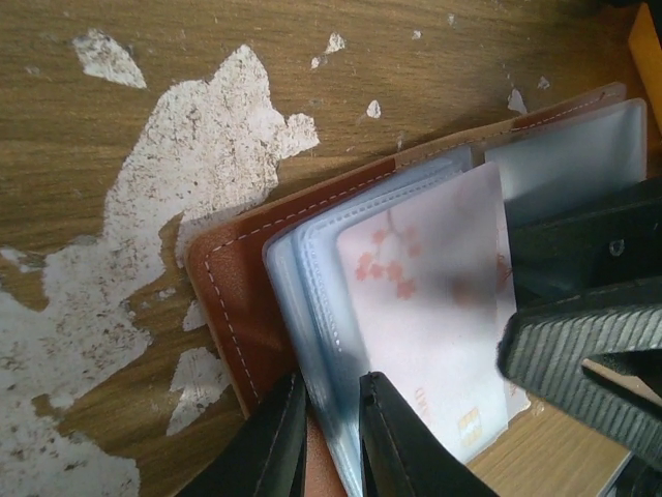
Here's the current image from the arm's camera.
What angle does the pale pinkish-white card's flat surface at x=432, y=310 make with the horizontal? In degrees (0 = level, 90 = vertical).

6°

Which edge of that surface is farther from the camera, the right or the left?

right

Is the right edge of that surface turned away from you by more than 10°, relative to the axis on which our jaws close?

yes

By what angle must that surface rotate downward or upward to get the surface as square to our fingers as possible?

turn it 14° down

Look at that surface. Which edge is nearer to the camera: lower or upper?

upper

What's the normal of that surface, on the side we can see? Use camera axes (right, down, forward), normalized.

x=0.52, y=0.15, z=-0.84

